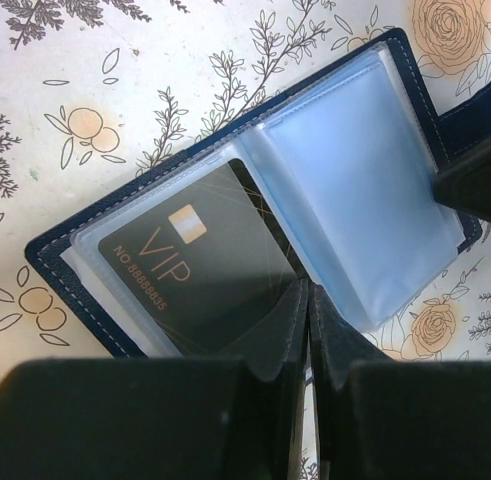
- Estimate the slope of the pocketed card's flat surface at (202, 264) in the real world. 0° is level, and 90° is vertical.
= 2 degrees
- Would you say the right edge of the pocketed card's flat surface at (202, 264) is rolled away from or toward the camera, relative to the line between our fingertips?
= away
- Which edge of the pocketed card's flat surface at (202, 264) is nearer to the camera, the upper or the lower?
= upper
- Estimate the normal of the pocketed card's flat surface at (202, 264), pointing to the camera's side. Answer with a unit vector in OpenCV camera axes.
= (0.24, 0.12, -0.96)
